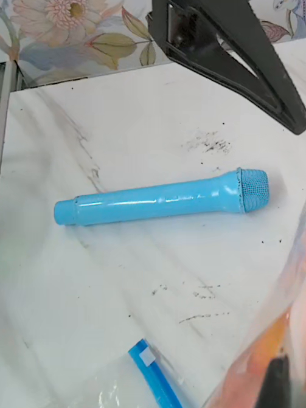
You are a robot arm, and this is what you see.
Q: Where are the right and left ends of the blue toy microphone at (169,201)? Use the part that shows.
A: (268,188) and (53,215)
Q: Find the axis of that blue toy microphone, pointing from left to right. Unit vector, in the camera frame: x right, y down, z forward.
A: (0.94, -0.10, -0.31)
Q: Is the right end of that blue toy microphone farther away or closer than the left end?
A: Closer.
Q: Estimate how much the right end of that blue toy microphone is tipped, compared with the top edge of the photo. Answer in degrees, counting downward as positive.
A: -7
